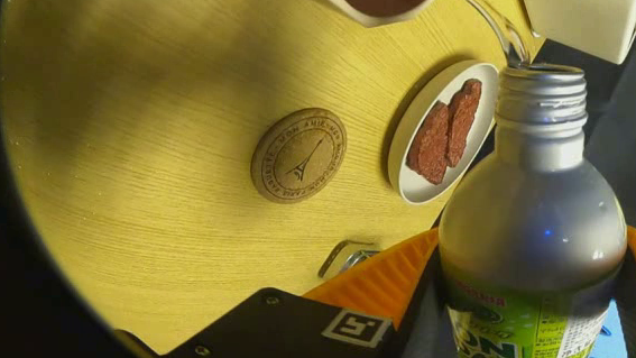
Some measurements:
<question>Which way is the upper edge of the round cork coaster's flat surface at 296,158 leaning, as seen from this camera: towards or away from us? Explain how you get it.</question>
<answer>Normal (right, down, forward): [0.61, 0.45, -0.65]
Result: towards us</answer>
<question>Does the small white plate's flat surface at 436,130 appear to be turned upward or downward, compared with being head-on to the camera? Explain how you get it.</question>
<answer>Normal (right, down, forward): [0.61, 0.45, -0.65]
Result: downward</answer>
